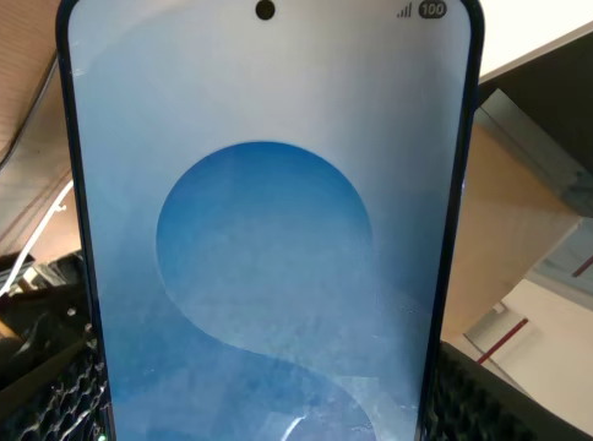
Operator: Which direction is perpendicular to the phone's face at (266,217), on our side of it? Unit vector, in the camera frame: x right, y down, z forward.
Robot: (0.06, 0.26, -0.96)
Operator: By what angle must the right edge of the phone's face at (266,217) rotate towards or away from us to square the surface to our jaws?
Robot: turn it away from us by 1°
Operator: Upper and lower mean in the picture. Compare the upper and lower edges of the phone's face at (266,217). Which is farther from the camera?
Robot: lower
